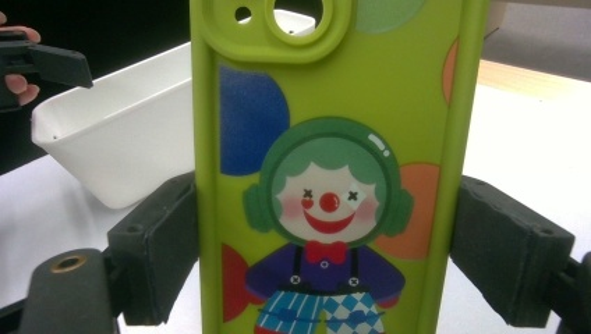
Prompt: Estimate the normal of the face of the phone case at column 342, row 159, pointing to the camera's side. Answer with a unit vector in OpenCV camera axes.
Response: (-0.02, 0.24, -0.97)

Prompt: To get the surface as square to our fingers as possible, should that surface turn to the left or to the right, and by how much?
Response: turn it 1 degree right

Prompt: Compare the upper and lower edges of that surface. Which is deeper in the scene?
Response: lower

